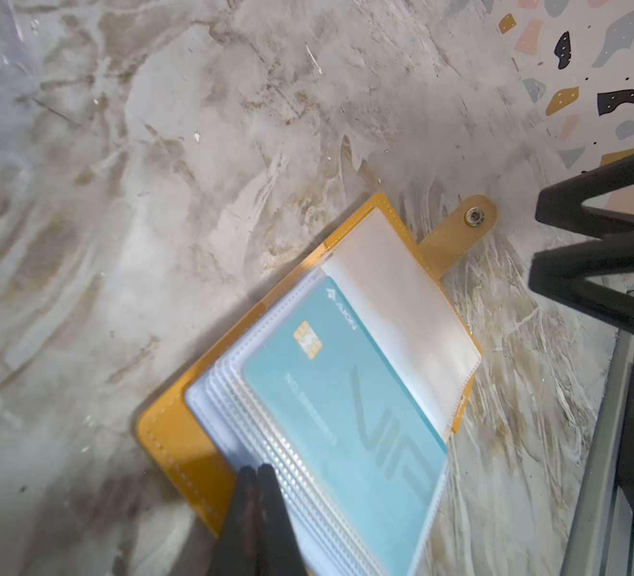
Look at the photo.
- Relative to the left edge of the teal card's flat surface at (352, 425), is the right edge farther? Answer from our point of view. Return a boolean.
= true
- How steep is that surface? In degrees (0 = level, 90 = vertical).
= 0°
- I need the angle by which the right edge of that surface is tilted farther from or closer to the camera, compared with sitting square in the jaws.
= farther from the camera by 30°
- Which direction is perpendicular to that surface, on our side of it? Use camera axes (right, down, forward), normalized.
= (0.65, -0.31, -0.69)
